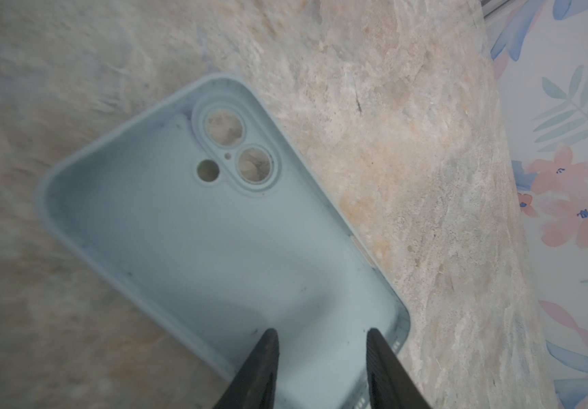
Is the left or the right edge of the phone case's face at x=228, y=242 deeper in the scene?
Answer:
right
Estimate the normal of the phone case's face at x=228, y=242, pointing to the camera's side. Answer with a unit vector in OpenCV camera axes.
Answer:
(0.46, -0.11, -0.88)
